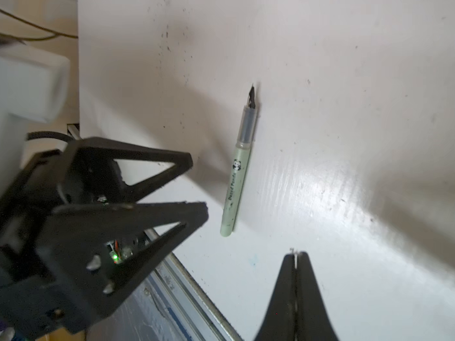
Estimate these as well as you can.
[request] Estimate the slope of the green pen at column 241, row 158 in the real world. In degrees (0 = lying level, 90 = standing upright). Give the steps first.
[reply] Ends: upper column 255, row 86; lower column 225, row 236
Axis, lower to upper (right, down, forward): (0.15, -0.89, -0.44)
Up: (-0.78, 0.17, -0.60)
Result: 0°
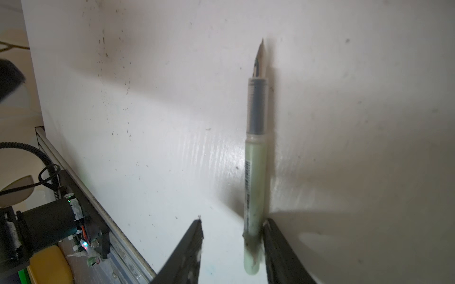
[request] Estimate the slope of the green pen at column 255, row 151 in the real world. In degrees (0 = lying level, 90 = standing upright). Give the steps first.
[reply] Ends: upper column 259, row 39; lower column 251, row 274
Axis, lower to upper (right, down, forward): (0.00, -0.98, -0.20)
Up: (-0.56, 0.21, -0.80)
Result: 2°
